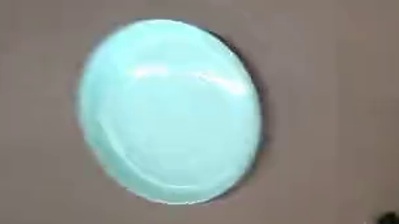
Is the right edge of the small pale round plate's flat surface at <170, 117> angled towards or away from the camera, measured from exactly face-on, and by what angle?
towards by 27 degrees

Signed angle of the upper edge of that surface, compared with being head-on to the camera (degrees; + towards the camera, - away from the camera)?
3

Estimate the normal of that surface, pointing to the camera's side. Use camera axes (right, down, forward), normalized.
[-0.41, 0.04, -0.91]

